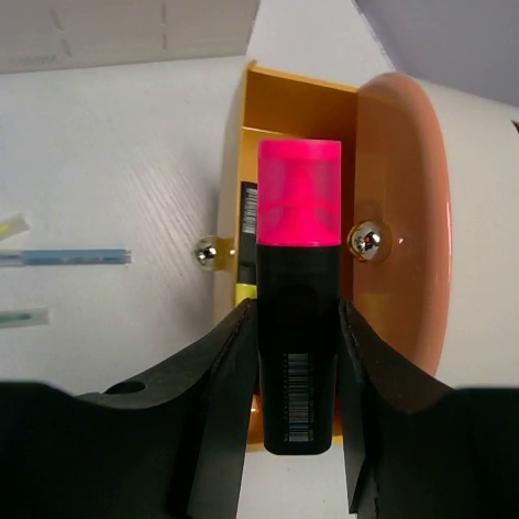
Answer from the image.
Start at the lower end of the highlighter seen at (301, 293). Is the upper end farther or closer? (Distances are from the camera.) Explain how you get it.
Ends: upper (304, 139); lower (298, 454)
Axis, lower to upper (right, down, forward): [0.01, -0.99, -0.12]
Result: closer
